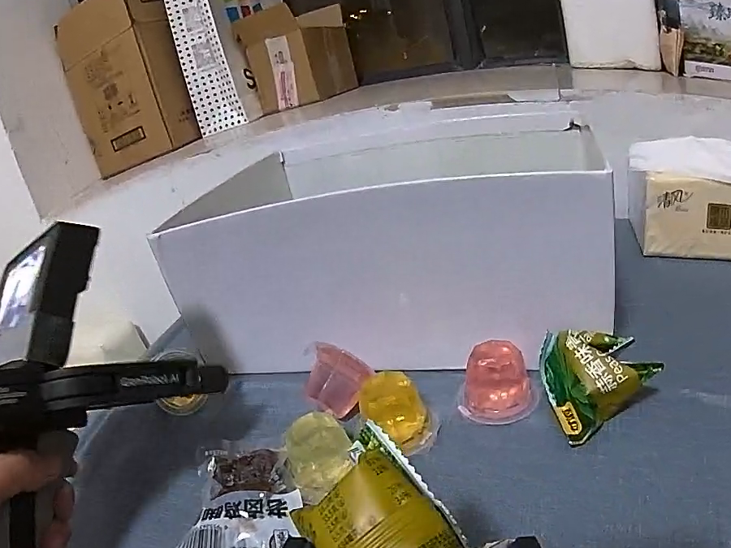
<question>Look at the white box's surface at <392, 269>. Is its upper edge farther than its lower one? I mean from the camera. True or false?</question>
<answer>False.</answer>
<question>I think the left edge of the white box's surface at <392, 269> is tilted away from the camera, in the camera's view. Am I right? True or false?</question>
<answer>True.</answer>
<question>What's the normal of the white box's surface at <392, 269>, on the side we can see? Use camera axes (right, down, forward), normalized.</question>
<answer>[-0.29, 0.47, -0.83]</answer>
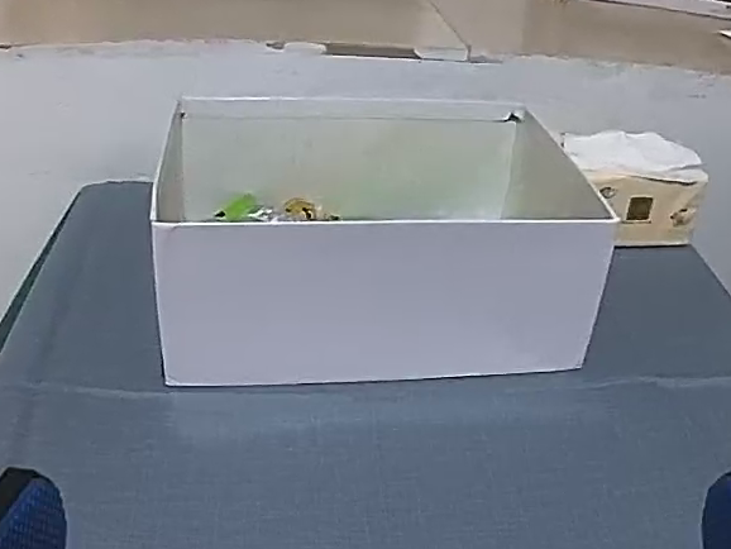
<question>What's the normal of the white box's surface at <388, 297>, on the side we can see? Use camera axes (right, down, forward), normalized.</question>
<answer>[0.14, 0.56, -0.82]</answer>
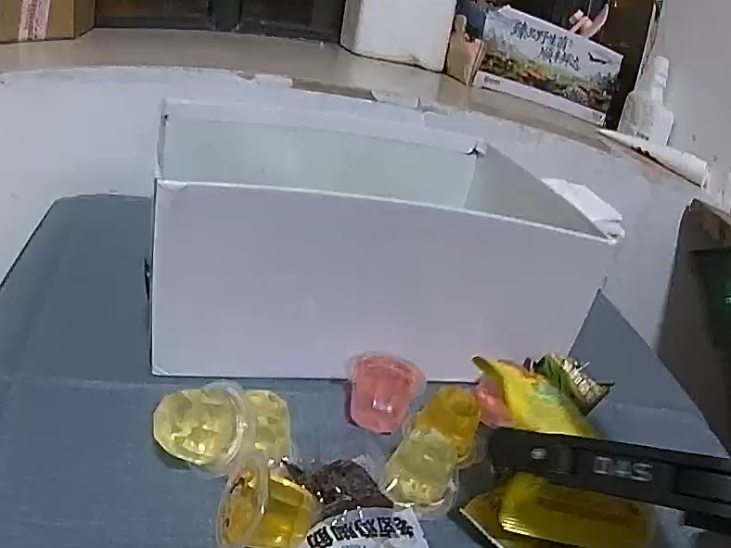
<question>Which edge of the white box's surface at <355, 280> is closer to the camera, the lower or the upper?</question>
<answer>Upper.</answer>
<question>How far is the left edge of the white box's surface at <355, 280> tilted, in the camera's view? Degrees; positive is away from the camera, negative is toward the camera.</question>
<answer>-18</answer>
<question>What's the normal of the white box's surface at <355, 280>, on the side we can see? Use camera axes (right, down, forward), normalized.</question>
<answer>[0.27, 0.50, -0.82]</answer>
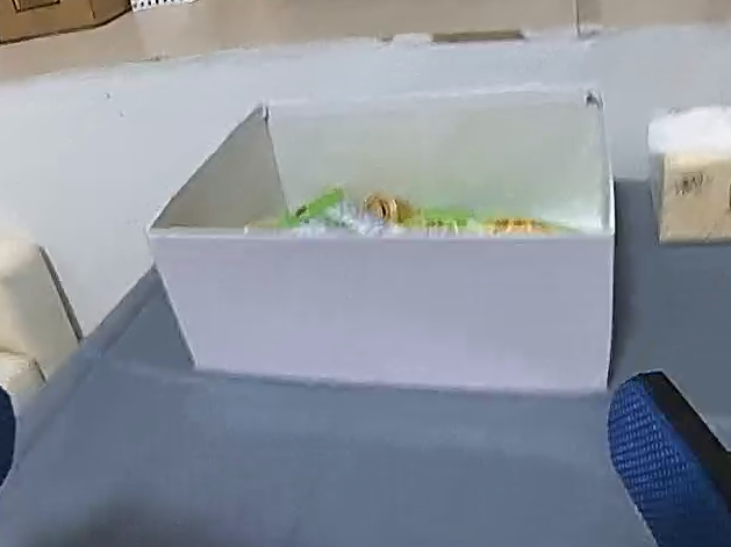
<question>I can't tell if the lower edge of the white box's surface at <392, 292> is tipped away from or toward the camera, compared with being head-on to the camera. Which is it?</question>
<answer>Away.</answer>
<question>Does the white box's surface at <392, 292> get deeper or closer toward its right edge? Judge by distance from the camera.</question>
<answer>Closer.</answer>
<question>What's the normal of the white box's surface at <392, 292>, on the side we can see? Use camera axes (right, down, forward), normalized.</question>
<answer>[-0.24, 0.60, -0.76]</answer>
